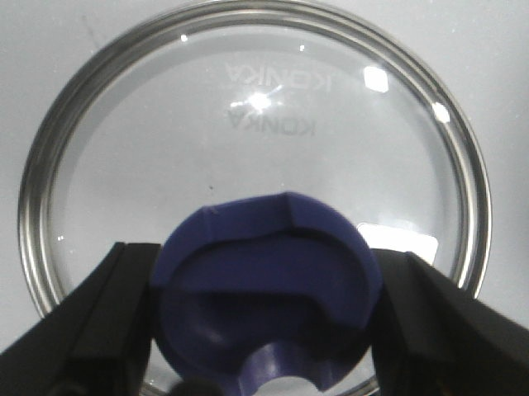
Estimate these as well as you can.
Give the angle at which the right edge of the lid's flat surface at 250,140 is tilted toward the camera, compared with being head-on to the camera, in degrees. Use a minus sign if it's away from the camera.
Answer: 0
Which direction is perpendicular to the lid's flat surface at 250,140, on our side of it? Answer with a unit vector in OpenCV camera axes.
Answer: x=0.04, y=0.22, z=-0.97
